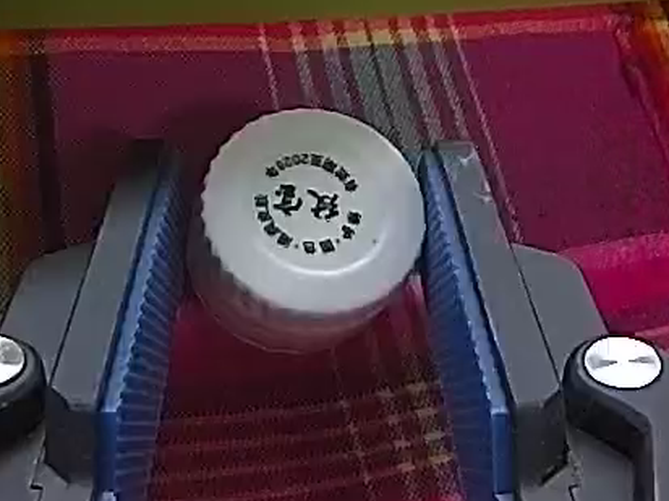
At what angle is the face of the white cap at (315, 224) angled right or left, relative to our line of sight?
Right by 9°.
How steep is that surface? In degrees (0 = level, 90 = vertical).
9°.
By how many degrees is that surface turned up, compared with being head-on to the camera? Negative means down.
18
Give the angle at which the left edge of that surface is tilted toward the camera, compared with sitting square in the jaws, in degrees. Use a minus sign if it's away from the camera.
7
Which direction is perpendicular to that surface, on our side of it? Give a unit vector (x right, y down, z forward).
(0.17, -0.29, -0.94)
